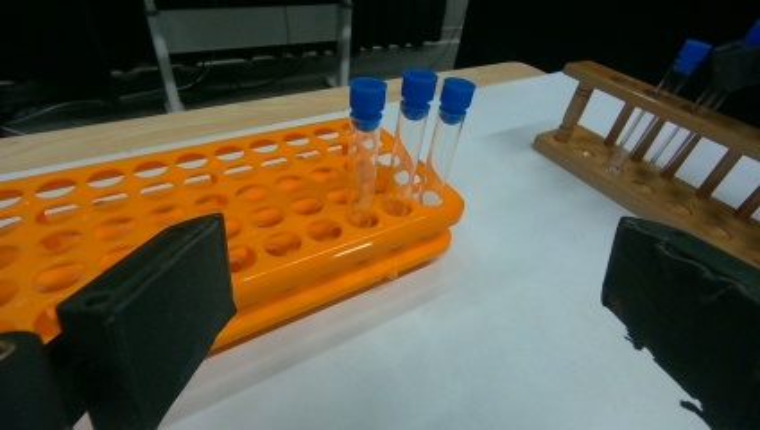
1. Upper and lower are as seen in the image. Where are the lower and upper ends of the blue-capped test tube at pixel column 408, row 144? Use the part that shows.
column 395, row 215 and column 421, row 69
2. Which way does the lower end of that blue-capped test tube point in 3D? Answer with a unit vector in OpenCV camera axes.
x=-0.11, y=0.75, z=0.65
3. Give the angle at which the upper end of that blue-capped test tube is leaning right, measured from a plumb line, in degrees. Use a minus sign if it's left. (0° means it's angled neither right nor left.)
0
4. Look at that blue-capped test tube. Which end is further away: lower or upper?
Lower
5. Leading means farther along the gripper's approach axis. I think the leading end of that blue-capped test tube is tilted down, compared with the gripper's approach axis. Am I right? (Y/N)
Y
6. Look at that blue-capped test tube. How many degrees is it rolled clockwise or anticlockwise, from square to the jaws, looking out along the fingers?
Clockwise by 7 deg
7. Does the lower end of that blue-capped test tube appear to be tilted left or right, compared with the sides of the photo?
Left
